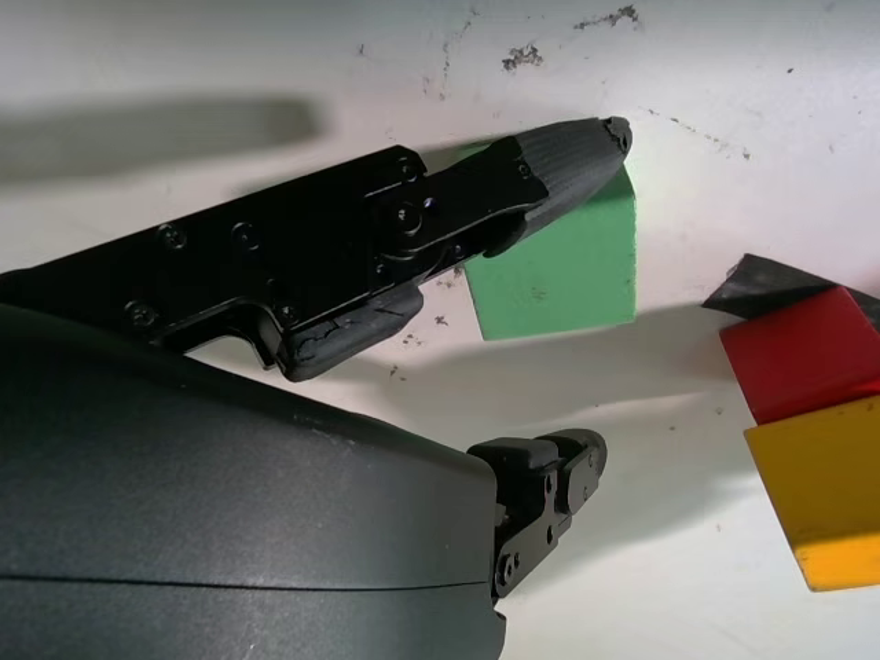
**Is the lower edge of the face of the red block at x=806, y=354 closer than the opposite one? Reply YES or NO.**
YES

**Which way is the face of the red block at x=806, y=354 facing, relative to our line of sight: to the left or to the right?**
left

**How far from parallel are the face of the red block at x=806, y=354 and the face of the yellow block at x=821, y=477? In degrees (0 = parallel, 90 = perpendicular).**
12 degrees

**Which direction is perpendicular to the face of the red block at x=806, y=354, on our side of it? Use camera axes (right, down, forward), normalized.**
(-0.64, -0.60, -0.49)

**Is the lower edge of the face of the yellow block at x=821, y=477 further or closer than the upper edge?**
closer

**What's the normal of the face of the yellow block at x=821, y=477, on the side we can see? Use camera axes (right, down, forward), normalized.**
(-0.62, -0.45, -0.64)

